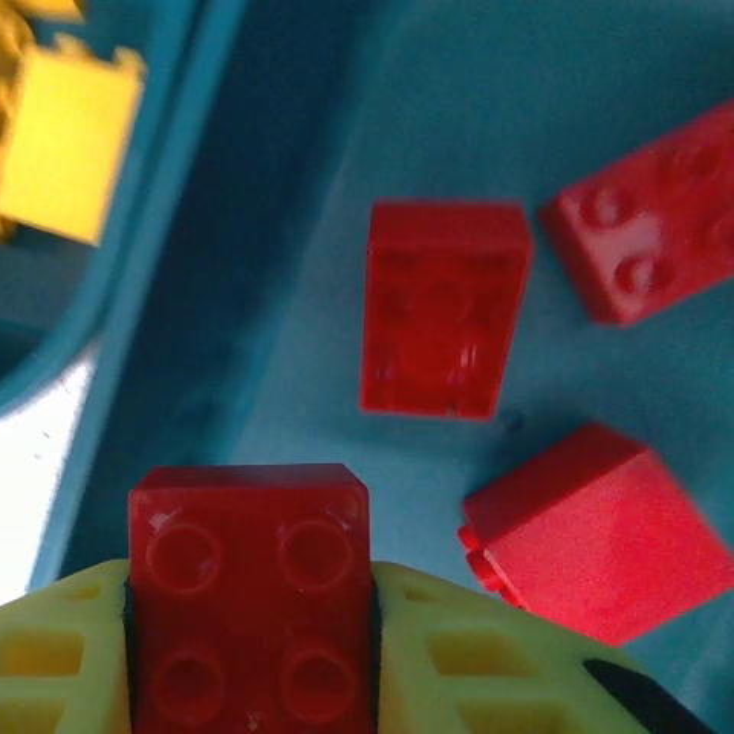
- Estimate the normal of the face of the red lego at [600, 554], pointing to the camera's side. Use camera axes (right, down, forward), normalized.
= [-0.01, 0.05, -1.00]
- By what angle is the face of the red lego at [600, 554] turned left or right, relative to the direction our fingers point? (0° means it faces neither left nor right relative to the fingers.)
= 12 degrees left
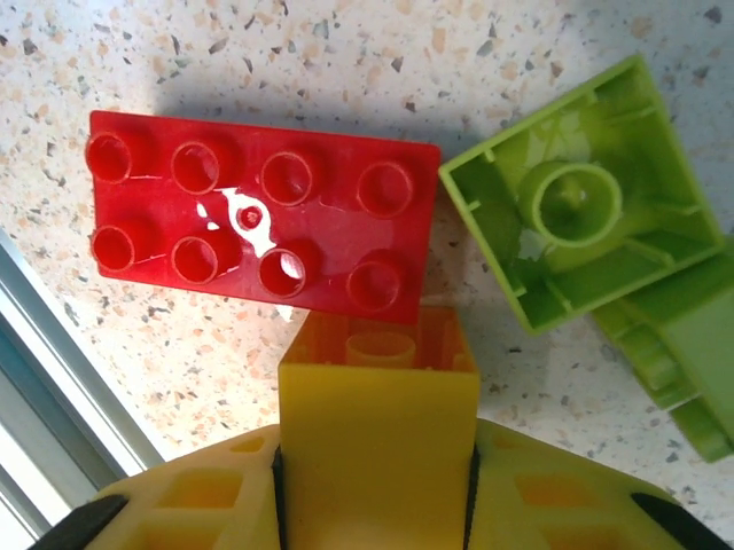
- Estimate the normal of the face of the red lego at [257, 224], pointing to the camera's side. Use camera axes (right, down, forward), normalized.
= [-0.15, 0.20, -0.97]
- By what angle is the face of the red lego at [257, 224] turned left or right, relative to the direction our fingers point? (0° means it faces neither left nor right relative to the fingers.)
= 8 degrees left
